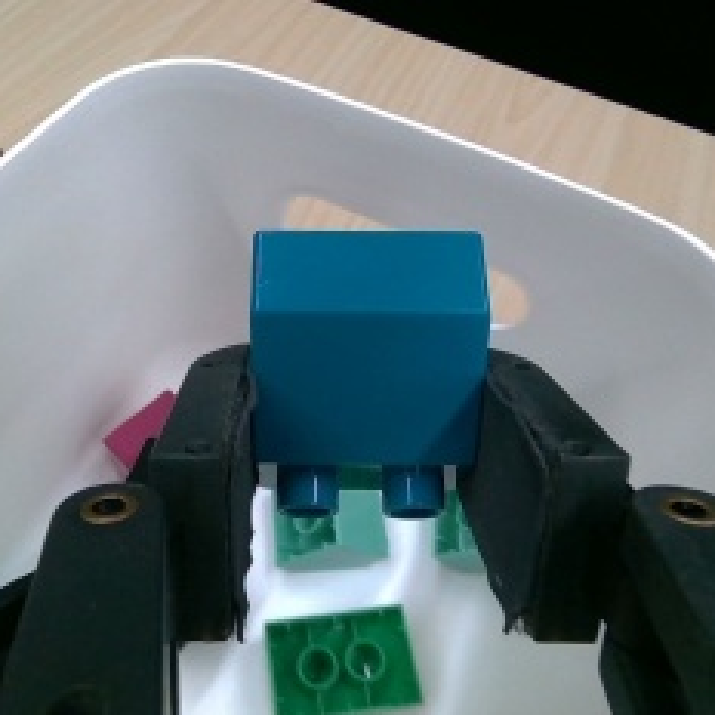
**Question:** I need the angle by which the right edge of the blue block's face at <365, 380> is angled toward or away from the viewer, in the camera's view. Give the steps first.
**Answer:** Normal (right, down, forward): (0.06, 0.27, -0.96)
Result: 4° away

